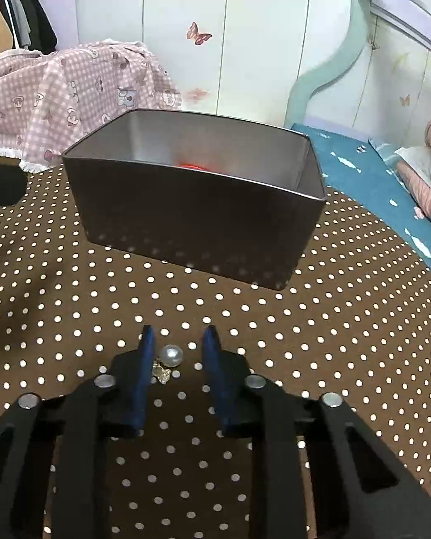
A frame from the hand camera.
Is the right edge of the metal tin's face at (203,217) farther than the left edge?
No.
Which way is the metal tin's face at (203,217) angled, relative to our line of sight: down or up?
Down.
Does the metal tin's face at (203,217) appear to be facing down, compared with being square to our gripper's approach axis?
Yes.
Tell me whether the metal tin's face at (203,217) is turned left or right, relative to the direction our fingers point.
Left.
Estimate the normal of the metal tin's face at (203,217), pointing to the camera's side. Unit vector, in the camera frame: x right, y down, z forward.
x=-0.23, y=0.74, z=-0.63
